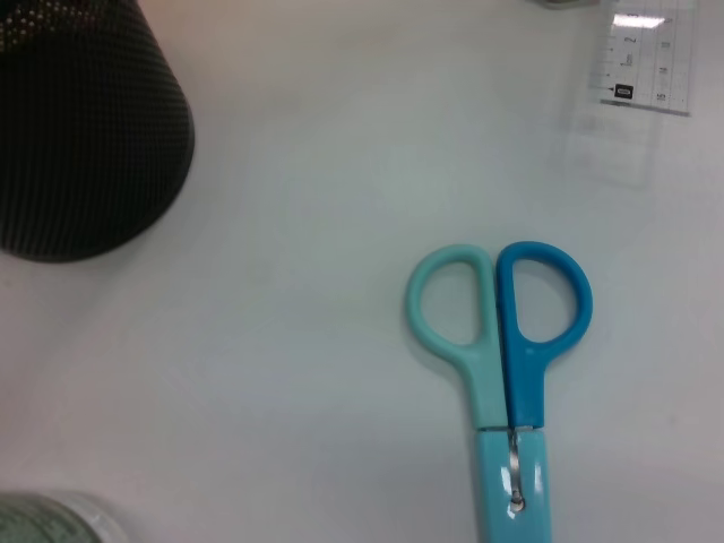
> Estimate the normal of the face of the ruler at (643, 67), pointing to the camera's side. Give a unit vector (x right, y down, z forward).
(0.01, -0.49, -0.87)
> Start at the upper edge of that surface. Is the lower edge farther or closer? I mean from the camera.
Closer.
